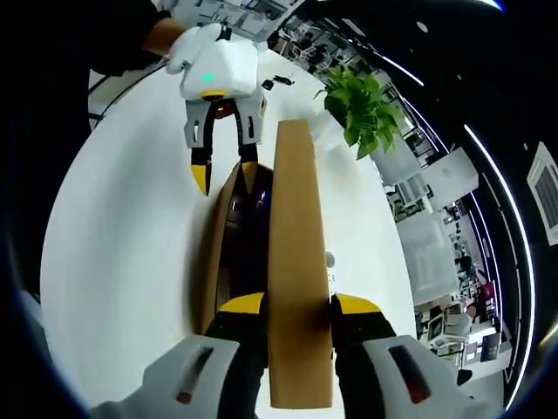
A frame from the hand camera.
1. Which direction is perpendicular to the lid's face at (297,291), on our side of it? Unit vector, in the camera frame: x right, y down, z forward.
x=-0.11, y=-0.57, z=-0.82
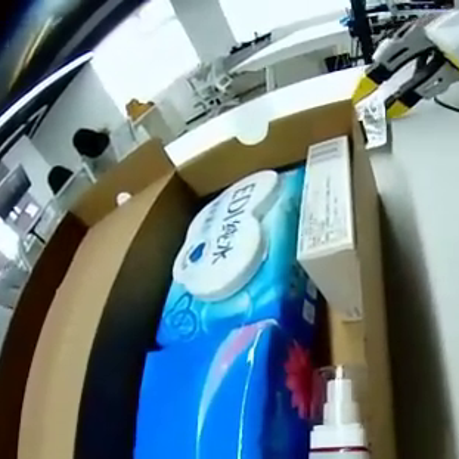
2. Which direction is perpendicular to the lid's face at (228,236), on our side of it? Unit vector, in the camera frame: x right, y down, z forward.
x=-0.55, y=-0.65, z=-0.52
